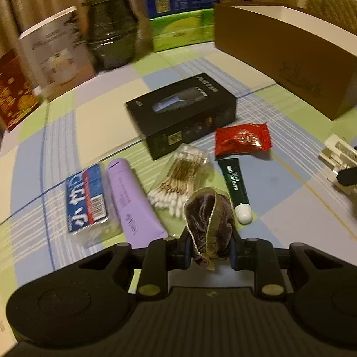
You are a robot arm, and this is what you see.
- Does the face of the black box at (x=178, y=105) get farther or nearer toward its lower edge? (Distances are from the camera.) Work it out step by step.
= Normal (right, down, forward): [-0.10, -0.49, -0.86]
Result: Nearer
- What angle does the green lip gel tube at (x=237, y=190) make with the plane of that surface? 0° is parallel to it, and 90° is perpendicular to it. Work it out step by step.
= Ends: lower (x=247, y=223); upper (x=226, y=157)
Axis, upper to lower (right, down, forward): [0.07, 0.74, -0.67]
Other normal: [-0.10, -0.49, -0.86]
Result: 12°
